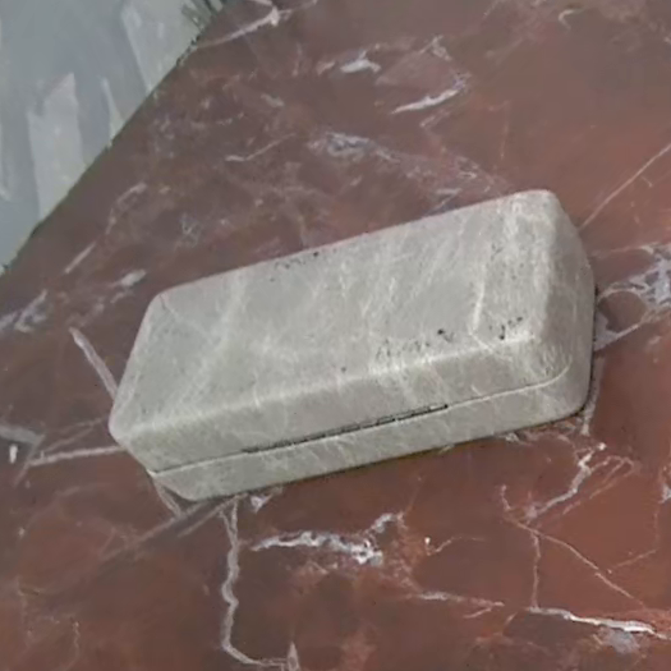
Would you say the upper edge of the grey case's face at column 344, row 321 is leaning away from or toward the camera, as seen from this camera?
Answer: Away.
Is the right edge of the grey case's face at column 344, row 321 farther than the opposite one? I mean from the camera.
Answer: No.
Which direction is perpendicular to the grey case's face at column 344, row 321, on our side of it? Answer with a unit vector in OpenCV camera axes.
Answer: (-0.56, -0.65, -0.51)
